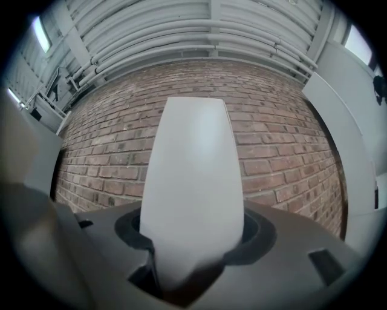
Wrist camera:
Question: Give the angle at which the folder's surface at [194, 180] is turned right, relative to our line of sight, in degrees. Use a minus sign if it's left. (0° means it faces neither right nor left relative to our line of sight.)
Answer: 3

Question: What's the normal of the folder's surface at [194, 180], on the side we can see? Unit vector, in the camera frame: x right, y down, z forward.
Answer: (0.05, -0.36, -0.93)

